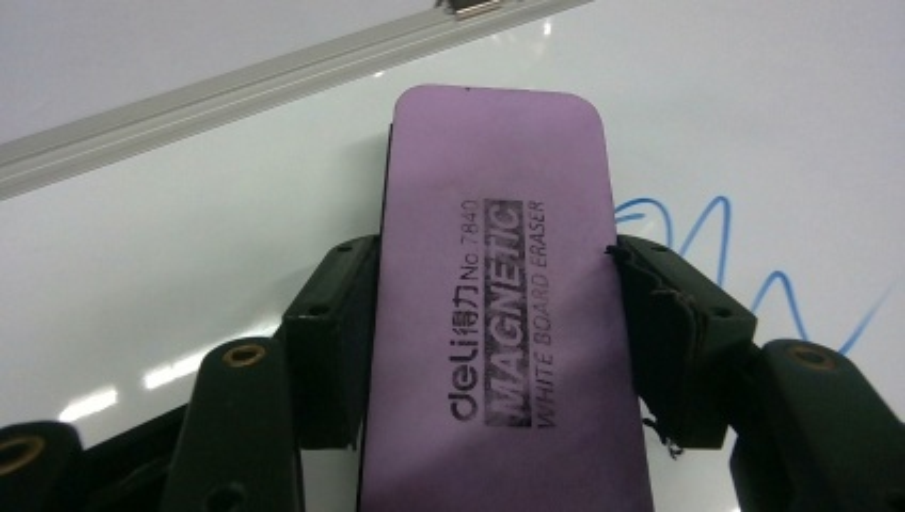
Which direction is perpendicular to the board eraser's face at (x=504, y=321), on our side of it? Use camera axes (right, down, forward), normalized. [0.08, -0.37, -0.92]
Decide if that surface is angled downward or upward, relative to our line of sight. Up.
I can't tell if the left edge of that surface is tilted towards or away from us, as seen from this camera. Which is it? Towards.
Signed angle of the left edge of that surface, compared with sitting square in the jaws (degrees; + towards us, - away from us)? 4
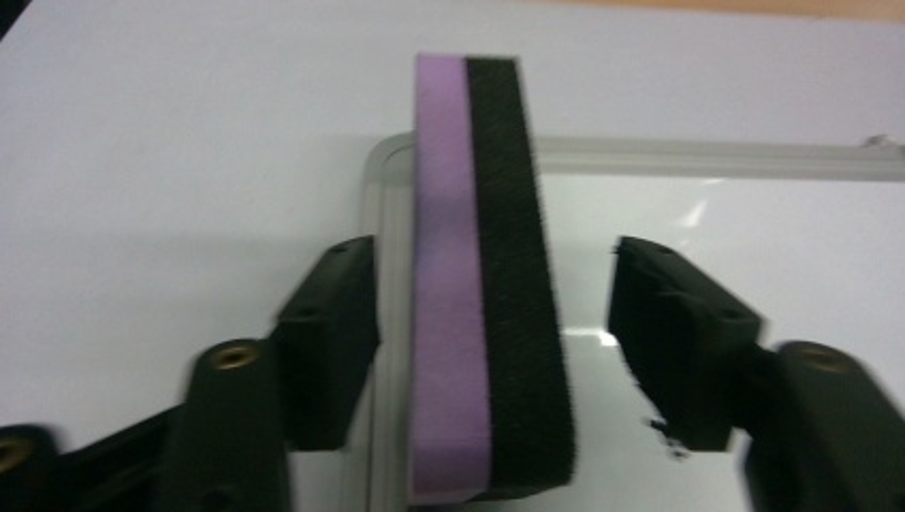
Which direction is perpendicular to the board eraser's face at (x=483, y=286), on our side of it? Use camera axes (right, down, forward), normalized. [0.05, -0.51, -0.86]
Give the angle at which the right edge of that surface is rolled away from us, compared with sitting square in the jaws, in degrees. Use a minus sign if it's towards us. 3
